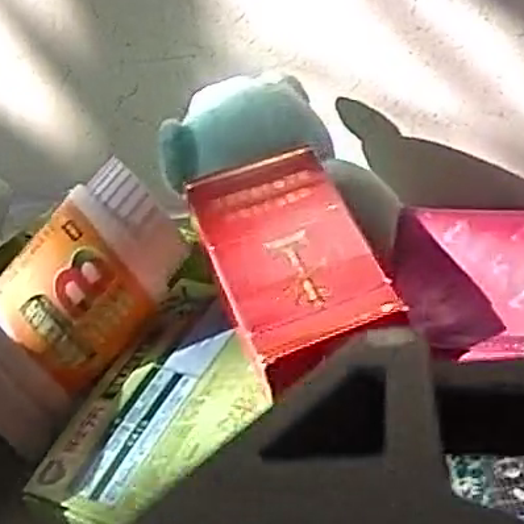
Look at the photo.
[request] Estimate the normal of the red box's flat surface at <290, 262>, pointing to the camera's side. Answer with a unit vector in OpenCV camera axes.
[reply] [-0.13, -0.68, -0.72]
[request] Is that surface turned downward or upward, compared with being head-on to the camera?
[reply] Upward
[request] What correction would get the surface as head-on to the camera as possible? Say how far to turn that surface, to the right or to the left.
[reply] Turn it 9° to the right
